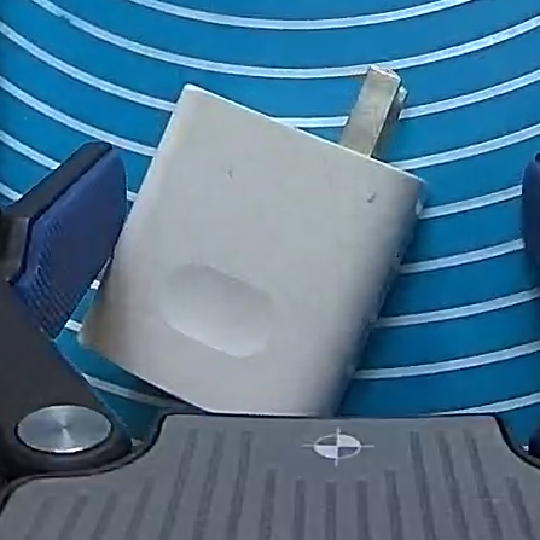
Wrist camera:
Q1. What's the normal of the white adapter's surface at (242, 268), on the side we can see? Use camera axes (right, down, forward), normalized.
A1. [-0.23, 0.07, -0.97]

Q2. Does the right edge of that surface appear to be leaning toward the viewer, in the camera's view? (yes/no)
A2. yes

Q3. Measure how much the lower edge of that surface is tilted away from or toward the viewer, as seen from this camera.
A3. away from the viewer by 4°

